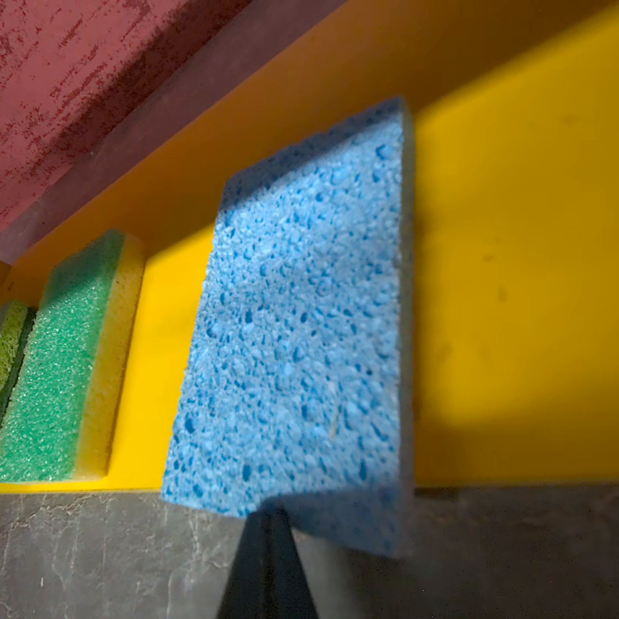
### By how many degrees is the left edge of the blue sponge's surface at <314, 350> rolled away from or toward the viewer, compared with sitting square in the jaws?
36 degrees away.

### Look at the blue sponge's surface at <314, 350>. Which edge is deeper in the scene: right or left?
Left.

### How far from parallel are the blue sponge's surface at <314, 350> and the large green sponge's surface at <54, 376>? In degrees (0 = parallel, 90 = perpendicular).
1 degree.

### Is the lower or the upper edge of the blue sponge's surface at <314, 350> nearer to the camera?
Lower.

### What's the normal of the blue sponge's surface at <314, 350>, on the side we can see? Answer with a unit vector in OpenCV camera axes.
(-0.48, -0.37, -0.80)

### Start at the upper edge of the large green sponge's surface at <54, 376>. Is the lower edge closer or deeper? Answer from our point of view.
Closer.

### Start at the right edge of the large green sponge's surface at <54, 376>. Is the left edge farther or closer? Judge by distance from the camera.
Farther.

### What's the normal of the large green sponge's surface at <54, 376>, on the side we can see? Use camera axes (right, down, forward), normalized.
(-0.48, -0.38, -0.79)

